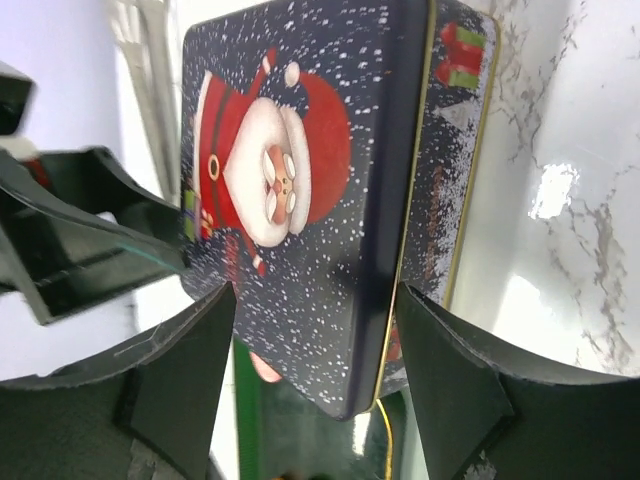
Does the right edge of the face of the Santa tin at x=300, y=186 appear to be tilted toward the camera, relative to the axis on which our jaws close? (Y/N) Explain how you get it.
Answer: Normal (right, down, forward): [-0.76, 0.11, -0.64]
Line between the fingertips: [1.00, -0.01, 0.01]
Result: Y
